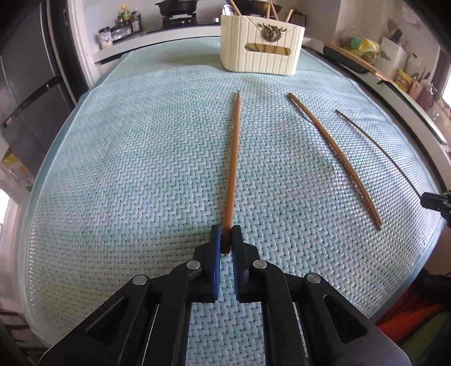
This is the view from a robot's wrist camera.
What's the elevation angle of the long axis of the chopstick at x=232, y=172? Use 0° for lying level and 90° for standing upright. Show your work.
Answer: Ends: lower x=224, y=253; upper x=239, y=90
Axis, upper to lower (right, down, forward): [-0.10, 0.82, -0.56]
Up: [0.03, -0.55, -0.84]
Result: 1 degree
